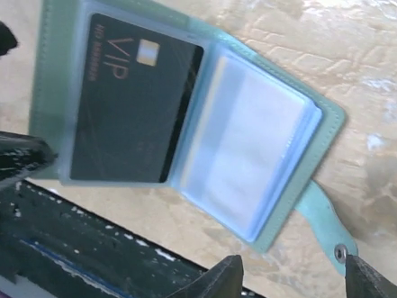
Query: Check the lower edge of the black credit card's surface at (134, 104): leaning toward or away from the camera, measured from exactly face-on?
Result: Away from the camera.
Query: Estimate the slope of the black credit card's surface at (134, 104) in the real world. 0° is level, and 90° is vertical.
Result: 65 deg.
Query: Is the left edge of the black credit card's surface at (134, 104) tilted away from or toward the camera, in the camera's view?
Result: Toward the camera.
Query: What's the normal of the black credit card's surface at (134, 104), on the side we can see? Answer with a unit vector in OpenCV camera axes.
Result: (0.41, 0.50, -0.76)
